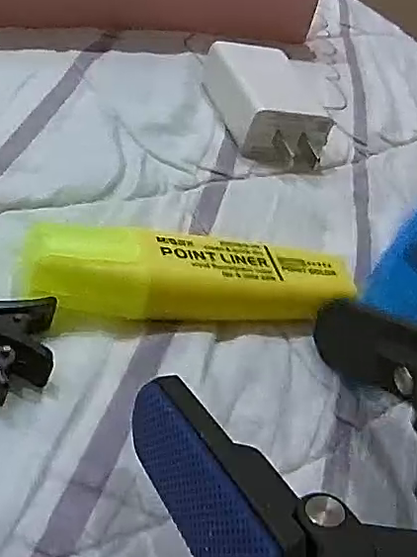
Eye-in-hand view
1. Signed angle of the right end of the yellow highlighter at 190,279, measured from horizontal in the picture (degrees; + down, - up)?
6
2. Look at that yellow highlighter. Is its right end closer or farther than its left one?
Farther
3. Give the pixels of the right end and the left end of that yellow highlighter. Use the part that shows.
355,294 and 22,260
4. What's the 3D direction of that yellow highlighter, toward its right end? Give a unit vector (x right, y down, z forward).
(0.88, 0.10, 0.46)
